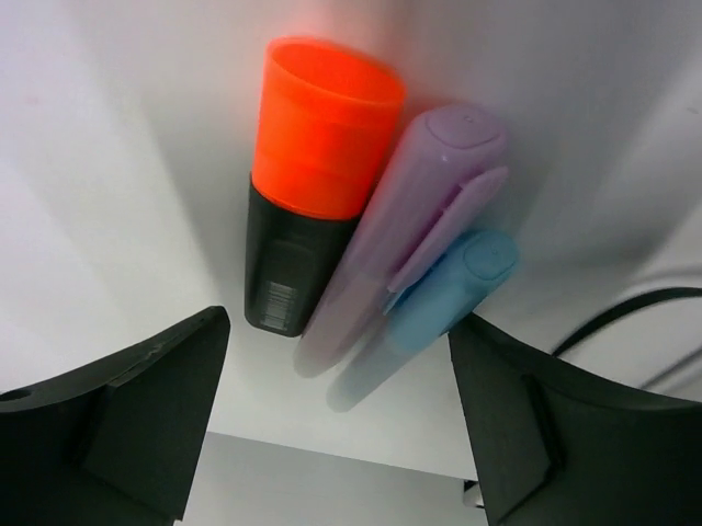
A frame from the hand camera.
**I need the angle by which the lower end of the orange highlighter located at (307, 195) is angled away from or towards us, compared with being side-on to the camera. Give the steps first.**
Ends: lower (271, 332); upper (347, 47)
Axis, upper to lower (right, down, forward): [-0.27, 0.61, 0.74]
Result: 47 degrees away

